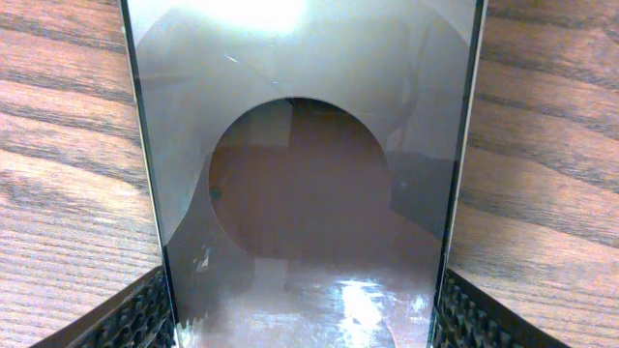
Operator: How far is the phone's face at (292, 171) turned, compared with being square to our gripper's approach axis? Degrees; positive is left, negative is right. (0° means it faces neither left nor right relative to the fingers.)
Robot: 2
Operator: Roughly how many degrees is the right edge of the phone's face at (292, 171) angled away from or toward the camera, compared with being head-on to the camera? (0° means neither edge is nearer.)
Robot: 6 degrees toward the camera
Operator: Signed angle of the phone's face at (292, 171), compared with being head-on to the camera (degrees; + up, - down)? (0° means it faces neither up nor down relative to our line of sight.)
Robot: -16
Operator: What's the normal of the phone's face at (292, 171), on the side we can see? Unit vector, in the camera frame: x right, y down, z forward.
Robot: x=-0.04, y=0.29, z=-0.96
